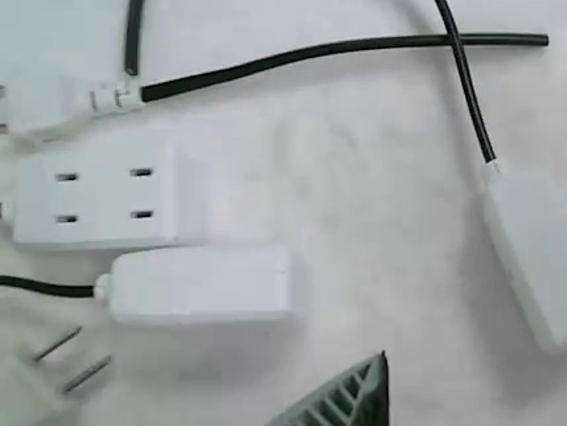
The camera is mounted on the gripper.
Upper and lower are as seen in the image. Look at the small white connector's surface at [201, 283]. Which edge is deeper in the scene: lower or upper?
upper

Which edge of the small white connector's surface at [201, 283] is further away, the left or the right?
left

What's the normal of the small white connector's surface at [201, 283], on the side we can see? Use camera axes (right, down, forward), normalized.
[-0.27, -0.25, -0.93]

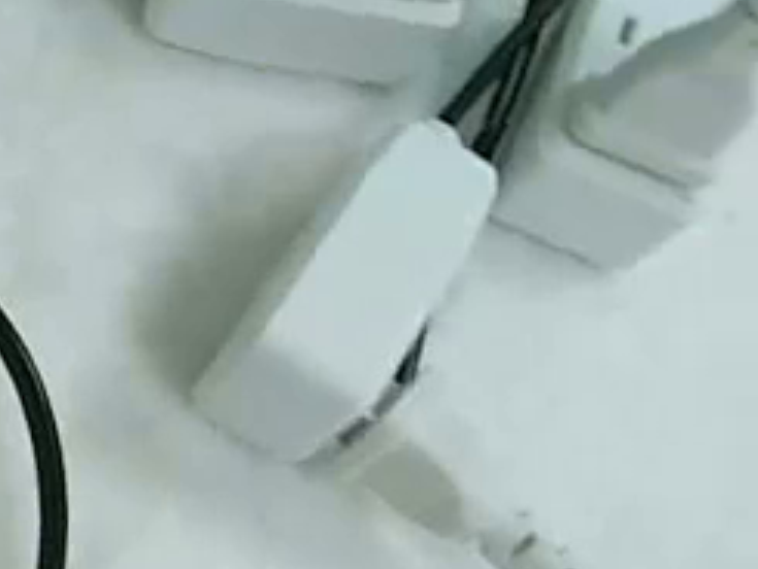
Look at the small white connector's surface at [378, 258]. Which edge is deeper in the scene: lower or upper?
upper

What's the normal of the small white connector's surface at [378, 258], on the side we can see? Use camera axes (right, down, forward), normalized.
[0.41, -0.39, -0.83]

